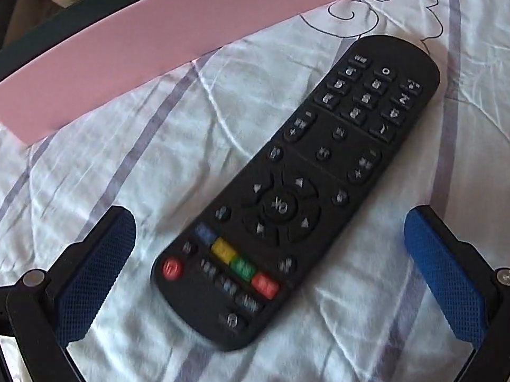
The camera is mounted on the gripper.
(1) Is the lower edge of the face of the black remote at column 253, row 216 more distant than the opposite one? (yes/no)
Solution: No
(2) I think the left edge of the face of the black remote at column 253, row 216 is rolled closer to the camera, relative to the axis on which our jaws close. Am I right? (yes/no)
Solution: No
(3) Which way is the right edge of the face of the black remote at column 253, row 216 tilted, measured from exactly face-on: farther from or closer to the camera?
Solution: Closer
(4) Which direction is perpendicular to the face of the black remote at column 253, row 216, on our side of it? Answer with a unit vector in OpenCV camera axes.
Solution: x=-0.16, y=-0.36, z=-0.92
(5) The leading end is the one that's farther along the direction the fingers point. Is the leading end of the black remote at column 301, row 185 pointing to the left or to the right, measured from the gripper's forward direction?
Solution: Right
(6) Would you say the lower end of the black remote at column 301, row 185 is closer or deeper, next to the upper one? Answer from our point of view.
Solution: Closer
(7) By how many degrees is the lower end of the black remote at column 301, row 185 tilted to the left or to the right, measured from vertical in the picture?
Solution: 39° left
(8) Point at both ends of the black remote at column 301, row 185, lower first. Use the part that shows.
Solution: column 183, row 320 and column 408, row 39
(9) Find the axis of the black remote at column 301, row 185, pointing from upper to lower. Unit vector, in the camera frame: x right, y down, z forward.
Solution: x=-0.64, y=0.75, z=-0.17
